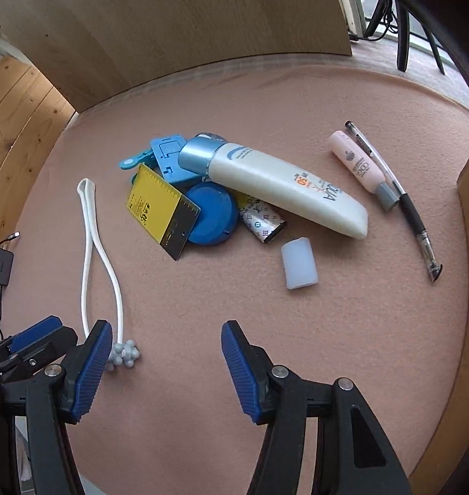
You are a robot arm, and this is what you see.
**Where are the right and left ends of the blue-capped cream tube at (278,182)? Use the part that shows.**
(368,230) and (180,148)

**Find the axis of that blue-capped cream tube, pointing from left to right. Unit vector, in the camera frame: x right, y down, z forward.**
[0.86, 0.45, -0.24]

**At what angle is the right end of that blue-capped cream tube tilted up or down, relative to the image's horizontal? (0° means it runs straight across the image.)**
23 deg down

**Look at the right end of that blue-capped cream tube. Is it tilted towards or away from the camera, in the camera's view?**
towards

